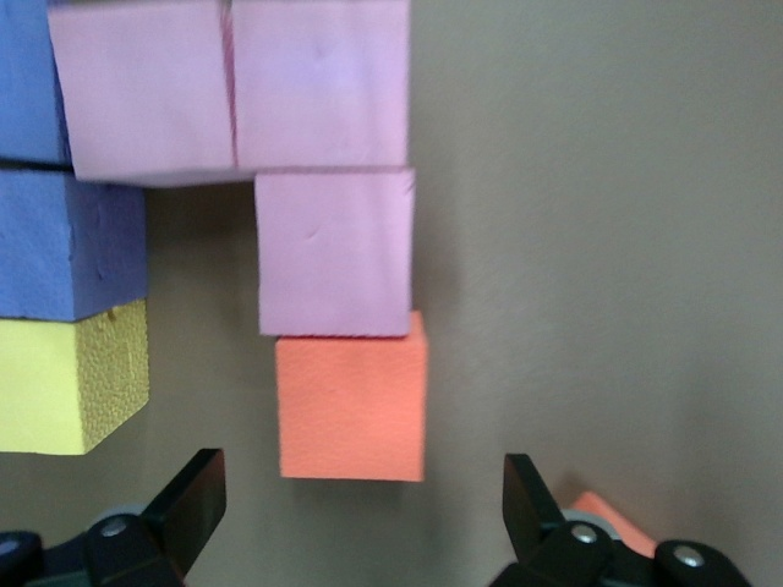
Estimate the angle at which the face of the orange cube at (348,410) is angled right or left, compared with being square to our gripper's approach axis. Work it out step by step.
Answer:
Normal (right, down, forward): (-0.02, 0.15, -0.99)
Fingers: (0.01, -0.08, 1.00)
Result: Left by 1 deg.
